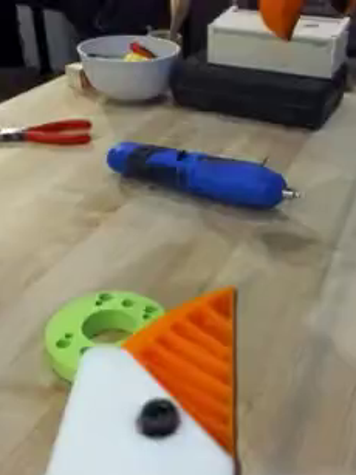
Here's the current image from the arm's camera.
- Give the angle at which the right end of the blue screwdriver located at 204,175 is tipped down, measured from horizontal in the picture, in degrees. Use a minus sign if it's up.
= 12
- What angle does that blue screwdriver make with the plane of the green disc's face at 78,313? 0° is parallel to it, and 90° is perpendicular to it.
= 3°
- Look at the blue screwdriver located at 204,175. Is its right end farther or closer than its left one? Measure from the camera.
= closer
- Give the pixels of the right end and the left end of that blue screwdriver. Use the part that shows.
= 297,196 and 107,154
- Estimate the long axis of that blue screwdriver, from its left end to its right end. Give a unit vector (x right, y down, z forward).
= x=0.85, y=0.23, z=-0.47
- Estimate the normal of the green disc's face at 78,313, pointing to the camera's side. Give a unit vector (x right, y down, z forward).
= x=-0.01, y=-0.85, z=-0.53
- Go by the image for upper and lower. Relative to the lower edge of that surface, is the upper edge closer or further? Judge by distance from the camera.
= further
